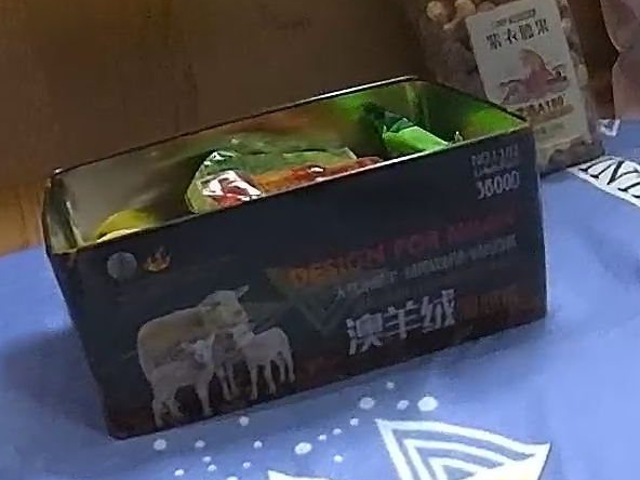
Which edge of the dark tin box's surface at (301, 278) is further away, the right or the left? right
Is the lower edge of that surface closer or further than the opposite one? further
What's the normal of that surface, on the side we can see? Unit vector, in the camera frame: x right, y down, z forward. x=0.31, y=0.32, z=-0.90
